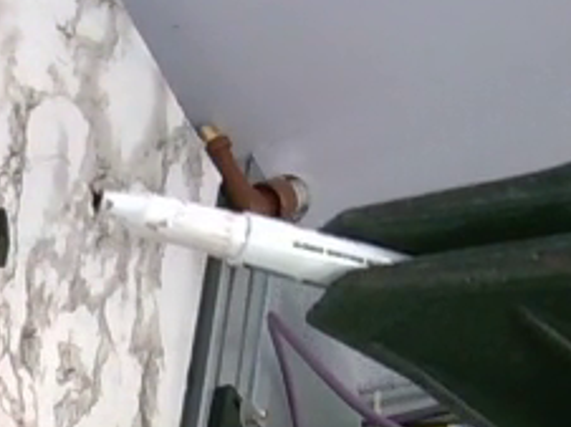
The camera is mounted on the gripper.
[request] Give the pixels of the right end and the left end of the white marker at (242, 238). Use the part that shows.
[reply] (396, 276) and (96, 202)
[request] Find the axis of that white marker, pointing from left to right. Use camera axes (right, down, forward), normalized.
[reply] (0.87, 0.27, 0.40)
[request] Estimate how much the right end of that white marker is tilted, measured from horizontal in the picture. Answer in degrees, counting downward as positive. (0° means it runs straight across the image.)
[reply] 14
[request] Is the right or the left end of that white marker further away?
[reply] right
